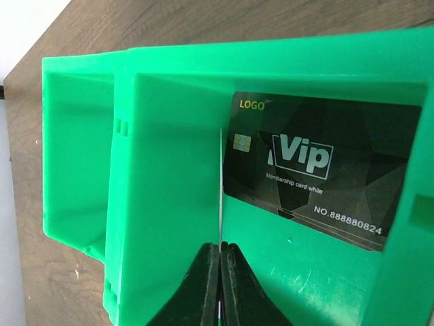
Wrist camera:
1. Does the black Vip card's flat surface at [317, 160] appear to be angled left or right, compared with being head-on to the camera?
left
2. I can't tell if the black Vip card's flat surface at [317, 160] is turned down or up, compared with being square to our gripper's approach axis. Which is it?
up
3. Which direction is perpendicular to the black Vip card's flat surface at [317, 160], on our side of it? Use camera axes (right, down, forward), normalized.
(-0.66, 0.09, -0.75)
